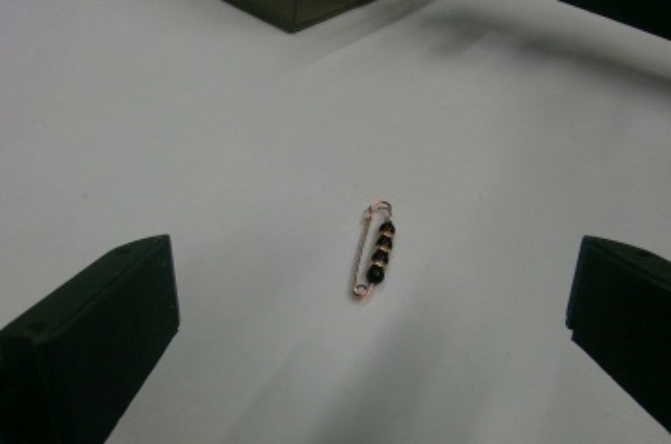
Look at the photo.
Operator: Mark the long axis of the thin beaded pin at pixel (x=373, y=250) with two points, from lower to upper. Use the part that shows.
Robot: (x=362, y=299) and (x=384, y=200)
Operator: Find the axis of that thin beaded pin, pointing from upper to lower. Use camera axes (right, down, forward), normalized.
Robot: x=-0.23, y=0.71, z=-0.66
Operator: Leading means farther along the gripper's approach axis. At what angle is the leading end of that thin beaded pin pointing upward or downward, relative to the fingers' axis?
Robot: Upward by 30 degrees.
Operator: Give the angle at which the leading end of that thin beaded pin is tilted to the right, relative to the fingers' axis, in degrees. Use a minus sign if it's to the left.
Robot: 15
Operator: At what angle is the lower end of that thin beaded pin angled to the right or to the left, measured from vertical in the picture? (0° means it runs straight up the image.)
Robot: To the left by 13 degrees.
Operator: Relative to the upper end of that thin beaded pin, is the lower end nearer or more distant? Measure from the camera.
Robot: Nearer.
